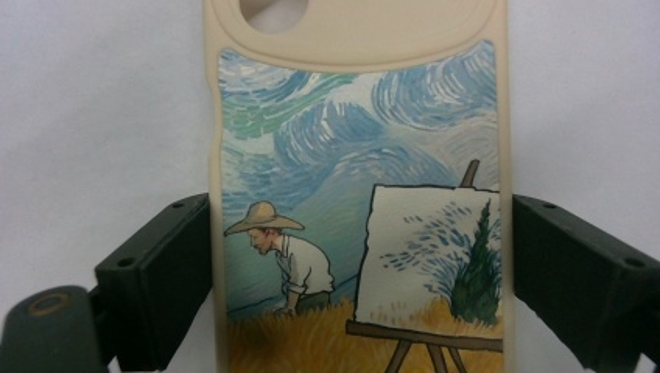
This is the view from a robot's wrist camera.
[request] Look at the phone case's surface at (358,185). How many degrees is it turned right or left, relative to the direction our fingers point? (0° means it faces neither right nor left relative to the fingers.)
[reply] 1 degree left
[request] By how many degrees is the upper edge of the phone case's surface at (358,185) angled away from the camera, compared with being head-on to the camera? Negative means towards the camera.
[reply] 2
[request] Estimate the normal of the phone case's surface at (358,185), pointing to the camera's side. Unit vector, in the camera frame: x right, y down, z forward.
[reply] (-0.01, -0.03, -1.00)
